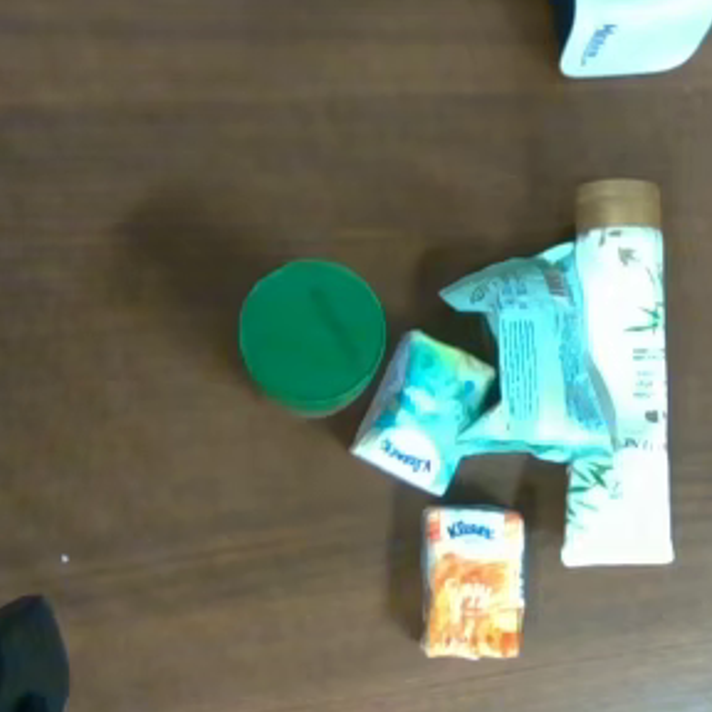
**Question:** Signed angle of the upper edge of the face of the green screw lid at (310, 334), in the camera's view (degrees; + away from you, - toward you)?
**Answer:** 10

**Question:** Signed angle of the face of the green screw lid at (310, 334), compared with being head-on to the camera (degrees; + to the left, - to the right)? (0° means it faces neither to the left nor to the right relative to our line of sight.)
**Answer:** -1

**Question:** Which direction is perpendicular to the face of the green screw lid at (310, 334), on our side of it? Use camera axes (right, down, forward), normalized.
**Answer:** x=0.07, y=-0.14, z=-0.99

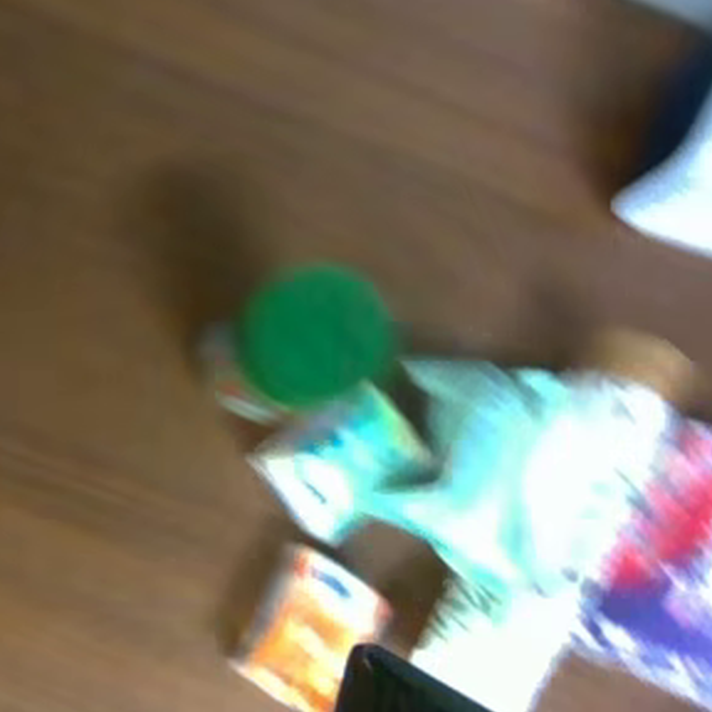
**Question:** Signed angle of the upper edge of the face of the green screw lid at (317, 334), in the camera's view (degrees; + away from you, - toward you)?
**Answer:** 12

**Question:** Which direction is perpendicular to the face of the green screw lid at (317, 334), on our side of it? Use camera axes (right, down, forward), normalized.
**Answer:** x=0.44, y=-0.17, z=-0.88

